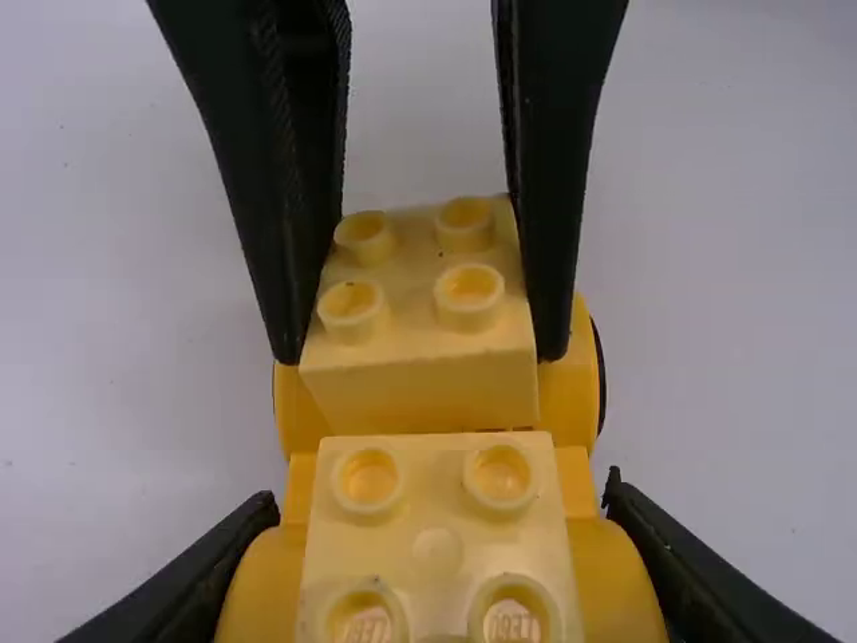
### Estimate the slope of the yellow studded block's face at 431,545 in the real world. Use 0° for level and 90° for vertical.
1 deg

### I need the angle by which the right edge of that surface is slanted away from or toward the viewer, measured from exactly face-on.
3 deg toward the viewer

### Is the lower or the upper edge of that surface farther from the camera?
the upper edge

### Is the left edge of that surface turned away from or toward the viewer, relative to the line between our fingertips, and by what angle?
2 deg away from the viewer

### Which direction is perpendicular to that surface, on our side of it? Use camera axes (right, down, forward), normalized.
x=-0.06, y=-0.61, z=-0.79

